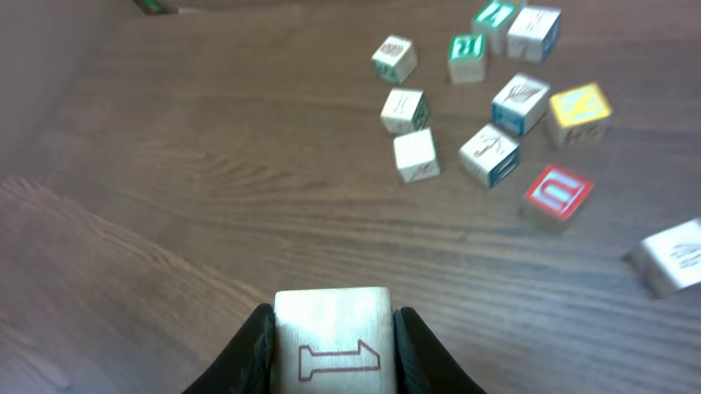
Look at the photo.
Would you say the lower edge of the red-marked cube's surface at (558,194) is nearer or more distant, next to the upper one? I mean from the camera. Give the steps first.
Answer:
Normal (right, down, forward): (-0.41, -0.38, -0.83)
Result: Nearer.
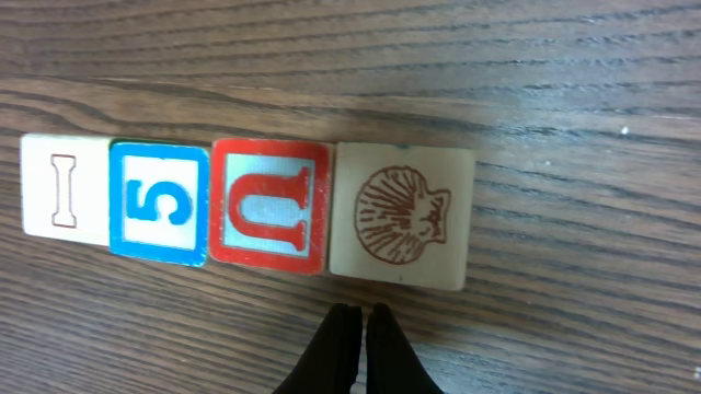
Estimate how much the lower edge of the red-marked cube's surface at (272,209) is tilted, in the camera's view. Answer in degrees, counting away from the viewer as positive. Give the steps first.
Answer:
Normal (right, down, forward): (-0.23, 0.06, -0.97)
Result: 6
